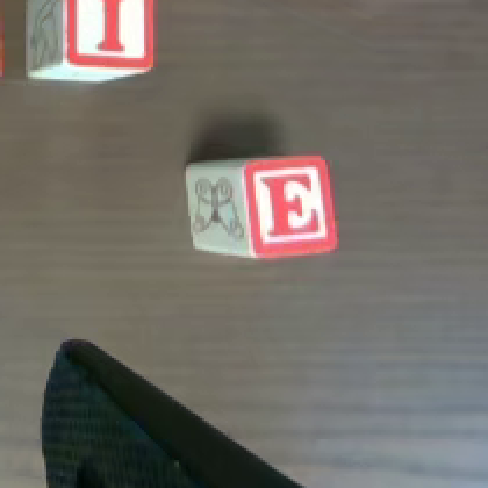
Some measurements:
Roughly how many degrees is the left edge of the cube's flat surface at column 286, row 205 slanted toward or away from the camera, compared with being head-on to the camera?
toward the camera by 41°
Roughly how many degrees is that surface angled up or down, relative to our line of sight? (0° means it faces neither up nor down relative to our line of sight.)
down by 3°
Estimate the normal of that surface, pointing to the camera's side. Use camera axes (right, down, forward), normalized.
[0.62, 0.09, -0.78]
